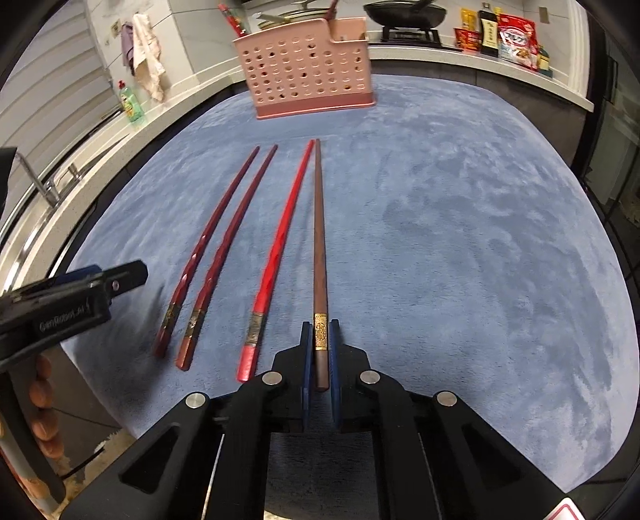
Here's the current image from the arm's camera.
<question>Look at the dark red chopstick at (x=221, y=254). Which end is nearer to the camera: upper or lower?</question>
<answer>The lower end</answer>
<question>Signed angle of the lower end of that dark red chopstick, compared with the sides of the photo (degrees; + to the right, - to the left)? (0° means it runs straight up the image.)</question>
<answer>-23</answer>
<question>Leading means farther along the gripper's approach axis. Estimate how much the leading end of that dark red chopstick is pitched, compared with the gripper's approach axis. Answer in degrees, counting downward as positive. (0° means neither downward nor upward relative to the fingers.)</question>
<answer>-42</answer>
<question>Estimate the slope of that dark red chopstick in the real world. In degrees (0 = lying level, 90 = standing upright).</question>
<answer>0°</answer>
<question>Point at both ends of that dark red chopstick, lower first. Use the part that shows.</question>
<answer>(x=182, y=370) and (x=276, y=144)</answer>
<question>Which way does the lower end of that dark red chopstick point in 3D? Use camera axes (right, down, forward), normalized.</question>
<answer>[-0.13, 0.81, -0.58]</answer>
